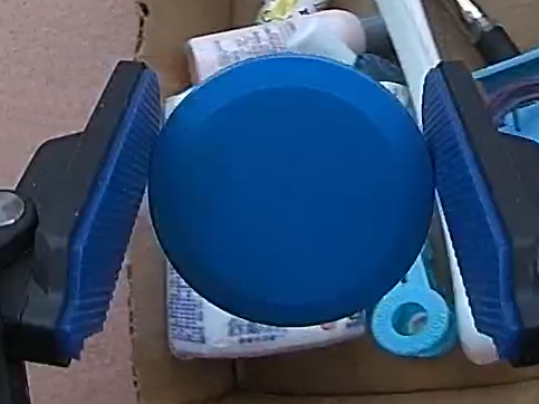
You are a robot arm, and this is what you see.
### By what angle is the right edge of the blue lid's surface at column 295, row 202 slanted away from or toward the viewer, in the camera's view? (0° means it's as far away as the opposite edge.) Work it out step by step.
Normal (right, down, forward): [-0.05, 0.20, -0.98]
Result: toward the viewer by 1°

